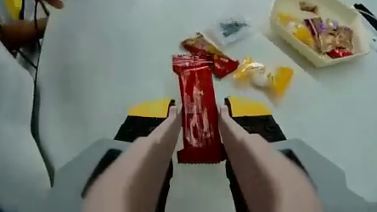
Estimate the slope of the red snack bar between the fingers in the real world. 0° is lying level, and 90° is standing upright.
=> 5°.
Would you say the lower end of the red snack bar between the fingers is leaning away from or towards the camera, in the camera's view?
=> Towards the camera.
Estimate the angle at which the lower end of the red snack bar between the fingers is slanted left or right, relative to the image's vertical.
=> 6° right.
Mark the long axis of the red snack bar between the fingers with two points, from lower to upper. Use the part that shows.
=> 205,164 and 193,54
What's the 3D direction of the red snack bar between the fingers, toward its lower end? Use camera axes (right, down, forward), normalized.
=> [0.05, 0.88, -0.48]
